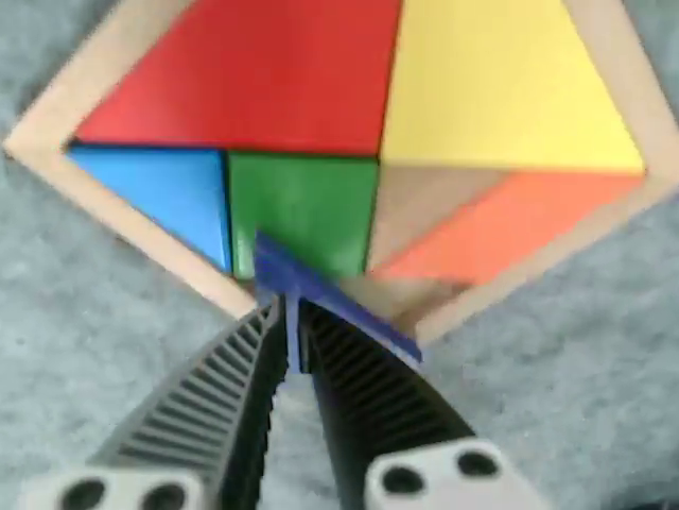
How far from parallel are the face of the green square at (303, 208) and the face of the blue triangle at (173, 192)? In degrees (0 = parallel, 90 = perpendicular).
1°
